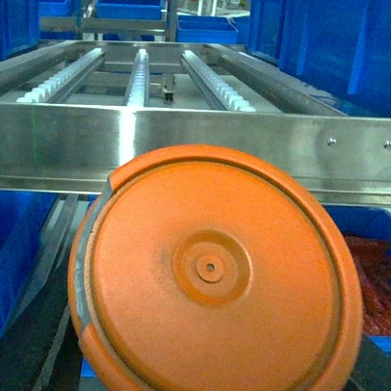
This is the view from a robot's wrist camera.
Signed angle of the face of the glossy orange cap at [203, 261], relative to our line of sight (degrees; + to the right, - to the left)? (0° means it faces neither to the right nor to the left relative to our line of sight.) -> 9
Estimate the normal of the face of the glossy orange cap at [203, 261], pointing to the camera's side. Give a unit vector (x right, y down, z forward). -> x=0.14, y=-0.11, z=-0.98
